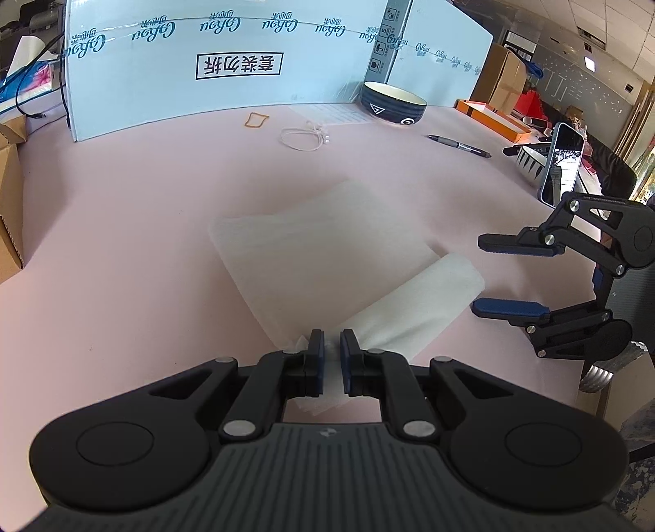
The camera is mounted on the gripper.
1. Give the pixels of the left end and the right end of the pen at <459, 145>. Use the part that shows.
<427, 135> and <491, 156>
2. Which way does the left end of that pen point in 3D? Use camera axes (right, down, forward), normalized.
(-0.98, -0.09, -0.19)
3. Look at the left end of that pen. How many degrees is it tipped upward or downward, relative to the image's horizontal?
Up by 18°
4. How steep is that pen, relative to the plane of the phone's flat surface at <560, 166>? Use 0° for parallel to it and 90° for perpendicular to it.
10°
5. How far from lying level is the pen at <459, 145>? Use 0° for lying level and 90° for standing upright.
0°
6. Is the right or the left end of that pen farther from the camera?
Right
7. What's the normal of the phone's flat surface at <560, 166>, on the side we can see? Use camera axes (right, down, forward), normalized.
(-0.02, 0.38, -0.92)
